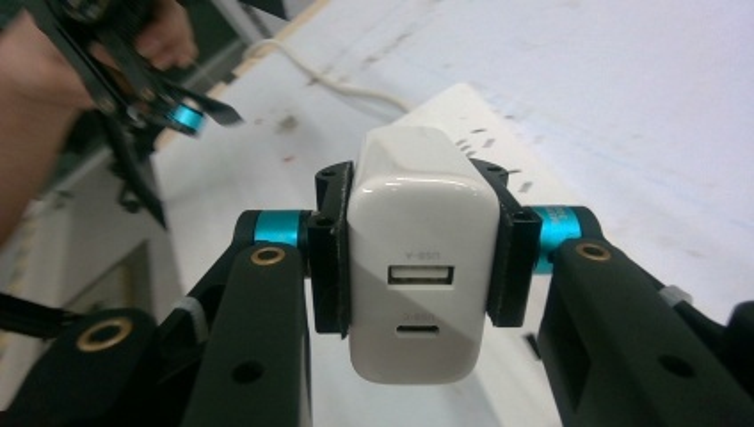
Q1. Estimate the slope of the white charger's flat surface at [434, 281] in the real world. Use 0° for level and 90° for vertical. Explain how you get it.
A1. Normal (right, down, forward): x=0.00, y=0.36, z=-0.93
Up: x=-0.43, y=-0.51, z=-0.74
Result: 60 degrees.

